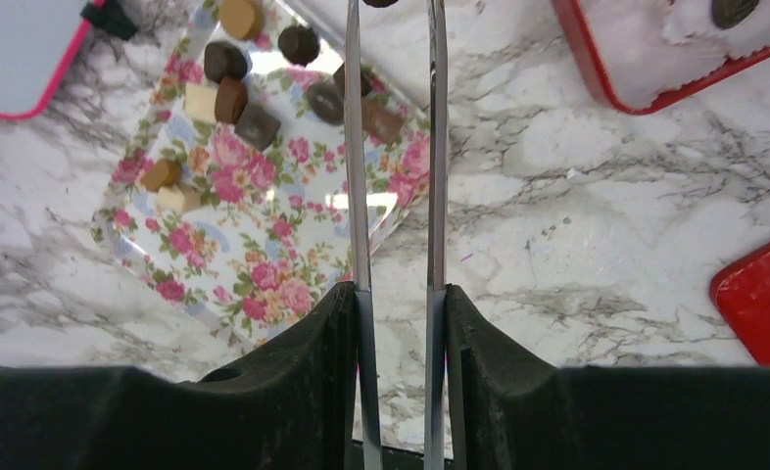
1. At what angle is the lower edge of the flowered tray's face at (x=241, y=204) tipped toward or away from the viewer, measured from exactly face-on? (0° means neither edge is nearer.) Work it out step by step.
Normal (right, down, forward): x=-0.24, y=0.37, z=-0.90
Result: 21° away
